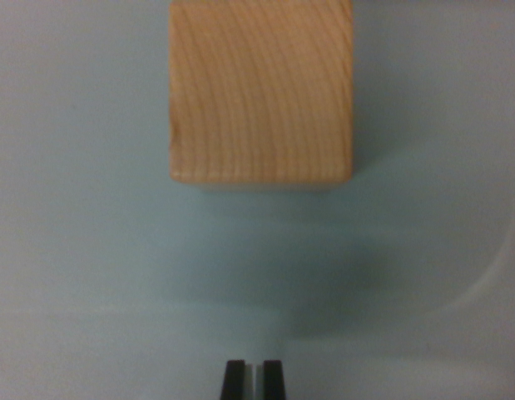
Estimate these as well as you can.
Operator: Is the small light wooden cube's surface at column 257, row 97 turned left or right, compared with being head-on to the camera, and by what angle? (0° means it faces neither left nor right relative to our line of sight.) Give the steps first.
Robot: Normal (right, down, forward): [-0.02, -0.01, -1.00]
Result: 1° left
